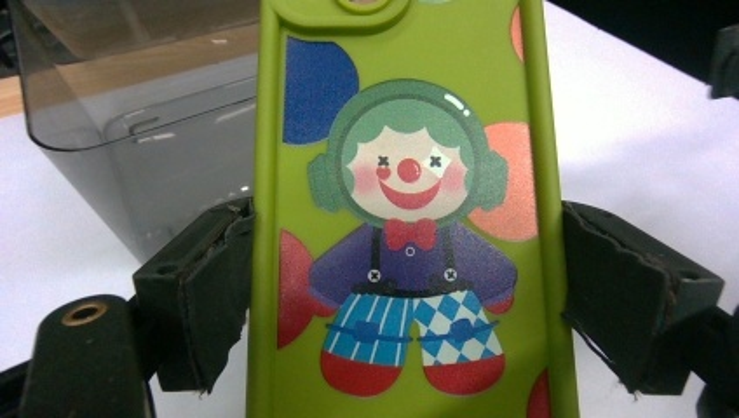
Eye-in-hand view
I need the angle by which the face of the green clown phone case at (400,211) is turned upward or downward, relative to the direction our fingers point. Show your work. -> Normal (right, down, forward): x=0.02, y=-0.15, z=-0.99
Fingers: x=0.00, y=-0.30, z=0.95
Result: upward by 26 deg
